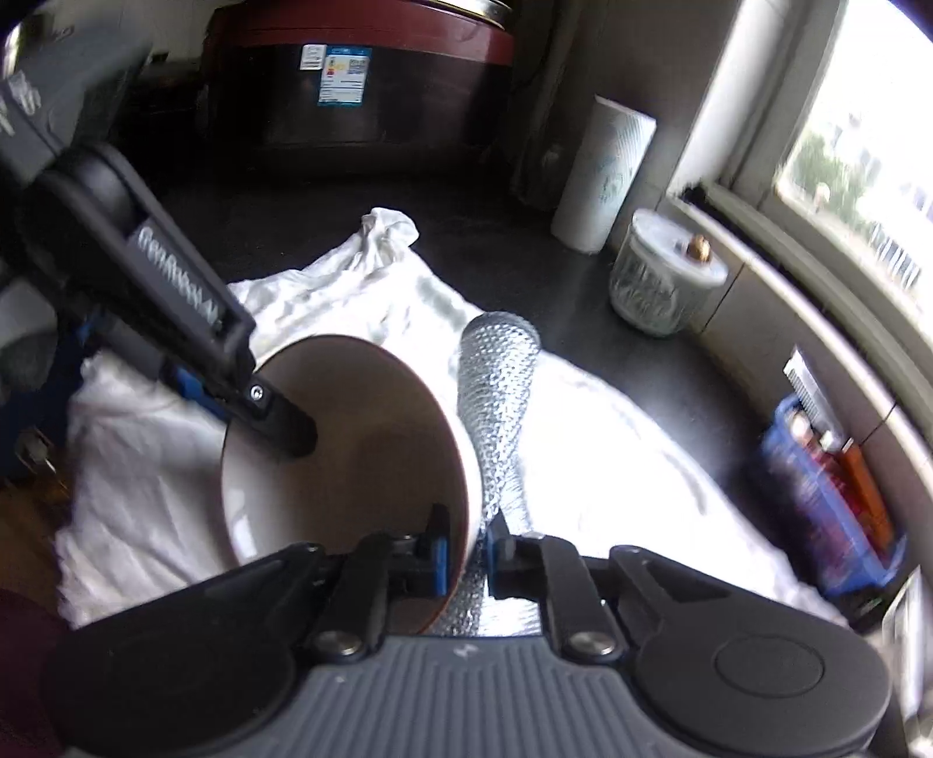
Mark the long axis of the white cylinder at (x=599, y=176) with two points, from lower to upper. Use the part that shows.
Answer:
(x=571, y=248) and (x=625, y=106)
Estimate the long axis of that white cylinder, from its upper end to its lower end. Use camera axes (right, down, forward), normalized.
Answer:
x=-0.22, y=0.72, z=0.66
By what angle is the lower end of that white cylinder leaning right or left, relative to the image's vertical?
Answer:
21 deg left
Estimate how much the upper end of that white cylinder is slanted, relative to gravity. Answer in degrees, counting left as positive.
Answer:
1
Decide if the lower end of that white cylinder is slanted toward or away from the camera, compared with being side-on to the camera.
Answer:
away from the camera
